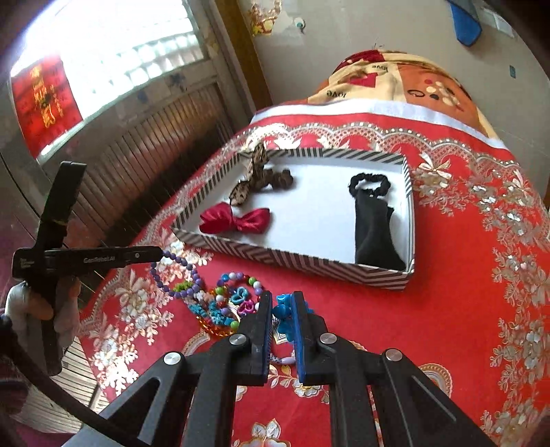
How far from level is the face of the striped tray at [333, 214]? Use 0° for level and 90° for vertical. 0 degrees
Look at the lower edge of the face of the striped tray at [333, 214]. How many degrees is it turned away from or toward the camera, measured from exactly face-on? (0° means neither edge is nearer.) toward the camera by 46 degrees
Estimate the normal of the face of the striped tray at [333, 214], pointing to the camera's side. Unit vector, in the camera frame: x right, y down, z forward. x=-0.26, y=-0.69, z=-0.68
